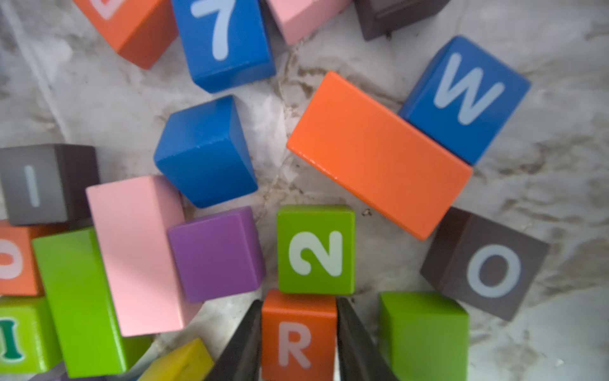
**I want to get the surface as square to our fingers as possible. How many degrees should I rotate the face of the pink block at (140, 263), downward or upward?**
Turn it down by 21 deg.

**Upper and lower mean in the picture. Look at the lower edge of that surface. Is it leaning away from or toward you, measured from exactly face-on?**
Away.

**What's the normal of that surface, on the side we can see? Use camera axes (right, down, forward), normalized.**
x=-0.05, y=0.11, z=-0.99

